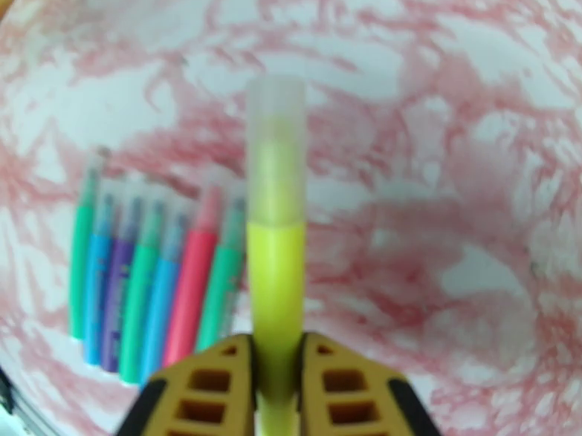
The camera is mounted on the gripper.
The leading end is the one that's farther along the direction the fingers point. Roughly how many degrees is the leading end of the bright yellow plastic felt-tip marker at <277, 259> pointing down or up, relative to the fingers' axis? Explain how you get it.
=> Ends: upper <278, 76>; lower <276, 435>
Axis, lower to upper (right, down, forward): (0.01, -0.98, -0.19)
Fingers: (-0.03, -0.51, 0.86)
Result: 70 degrees up
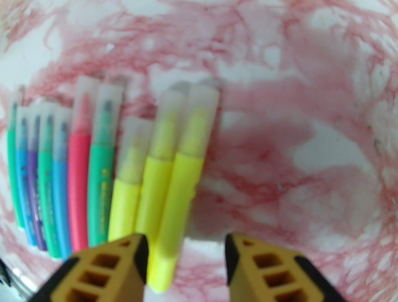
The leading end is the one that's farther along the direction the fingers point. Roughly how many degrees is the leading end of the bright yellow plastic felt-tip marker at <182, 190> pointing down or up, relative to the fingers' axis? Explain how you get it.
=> Ends: upper <207, 85>; lower <157, 292>
Axis, lower to upper (right, down, forward): (0.23, -0.97, -0.02)
Fingers: (-0.05, -0.49, 0.87)
Result: 62 degrees up
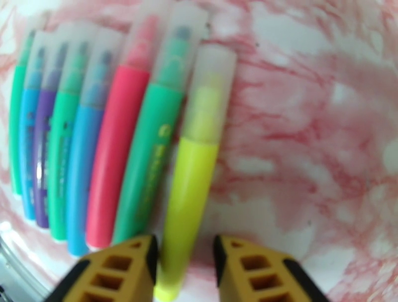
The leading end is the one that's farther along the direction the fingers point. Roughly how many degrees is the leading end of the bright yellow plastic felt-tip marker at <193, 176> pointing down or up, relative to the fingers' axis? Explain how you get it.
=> Ends: upper <219, 45>; lower <164, 301>
Axis, lower to upper (right, down, forward): (0.20, -0.97, -0.14)
Fingers: (-0.05, -0.49, 0.87)
Result: 69 degrees up
